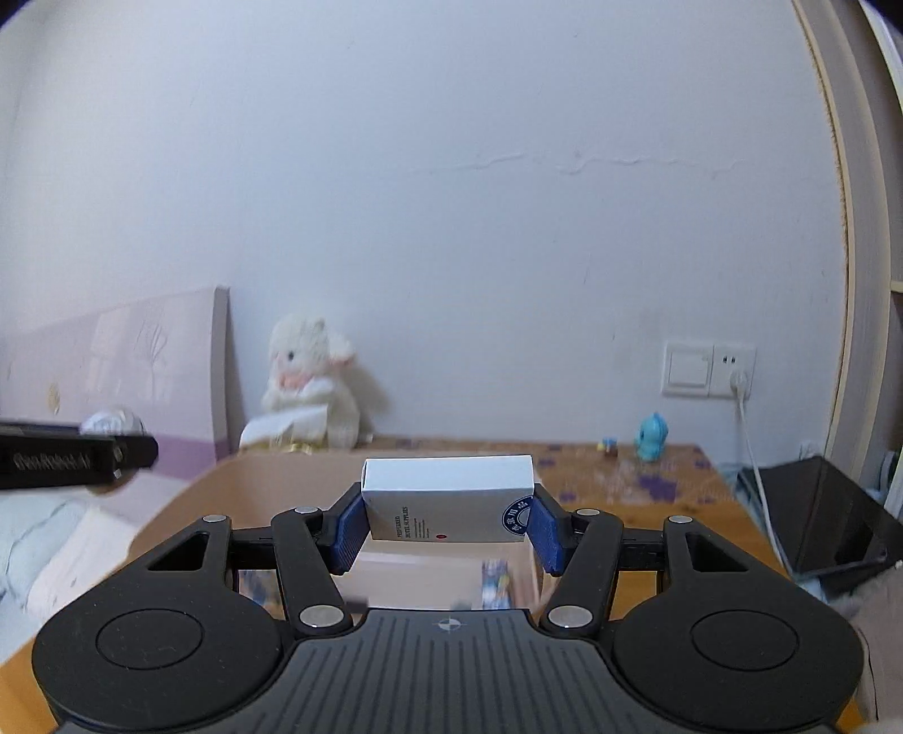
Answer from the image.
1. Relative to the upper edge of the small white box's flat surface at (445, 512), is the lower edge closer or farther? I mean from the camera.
farther
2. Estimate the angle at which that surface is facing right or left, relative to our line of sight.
0 deg
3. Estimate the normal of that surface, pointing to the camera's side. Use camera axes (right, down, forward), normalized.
[0.01, 0.32, -0.95]
